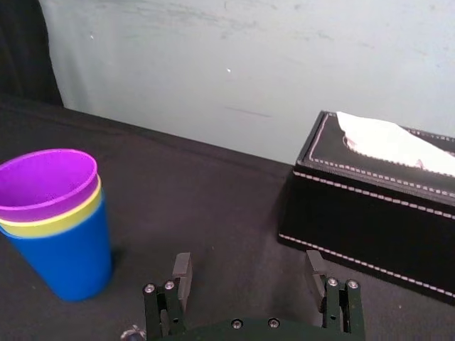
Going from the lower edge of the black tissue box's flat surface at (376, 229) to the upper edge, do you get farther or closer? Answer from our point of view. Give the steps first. Normal (right, down, forward): [-0.41, 0.50, -0.76]
Result: closer
